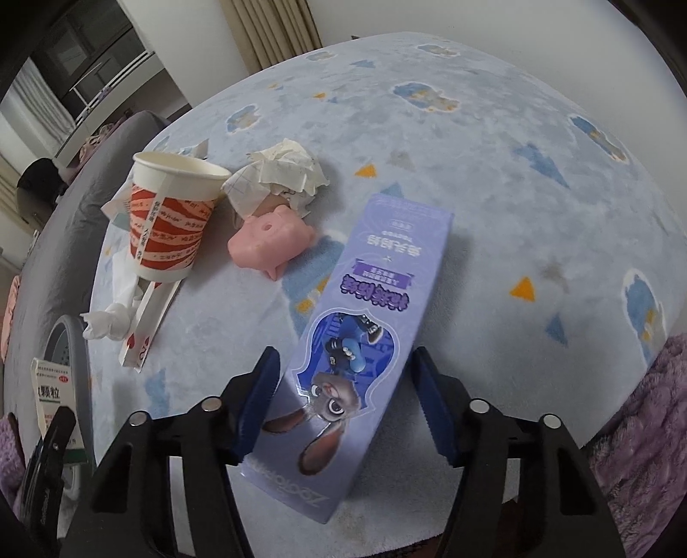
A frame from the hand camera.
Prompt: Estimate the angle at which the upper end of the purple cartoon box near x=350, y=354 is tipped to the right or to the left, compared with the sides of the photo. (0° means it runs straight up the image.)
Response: right by 23 degrees

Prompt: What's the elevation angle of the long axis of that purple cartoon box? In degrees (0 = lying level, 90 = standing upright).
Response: 0 degrees

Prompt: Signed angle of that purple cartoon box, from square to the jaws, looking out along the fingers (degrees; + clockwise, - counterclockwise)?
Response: 26

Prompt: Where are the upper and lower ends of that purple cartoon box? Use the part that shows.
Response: x=411, y=197 and x=281, y=506

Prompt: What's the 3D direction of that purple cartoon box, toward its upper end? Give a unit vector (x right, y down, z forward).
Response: (0.39, -0.86, 0.32)

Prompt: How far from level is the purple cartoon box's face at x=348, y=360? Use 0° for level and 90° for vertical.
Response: 3 degrees

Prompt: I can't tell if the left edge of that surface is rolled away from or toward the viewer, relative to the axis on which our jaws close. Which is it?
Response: away

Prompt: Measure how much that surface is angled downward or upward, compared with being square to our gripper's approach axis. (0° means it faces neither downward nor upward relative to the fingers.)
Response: up by 36 degrees

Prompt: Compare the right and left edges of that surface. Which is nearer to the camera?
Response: right

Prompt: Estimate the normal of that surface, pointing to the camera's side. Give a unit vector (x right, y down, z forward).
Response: (-0.17, -0.41, -0.90)

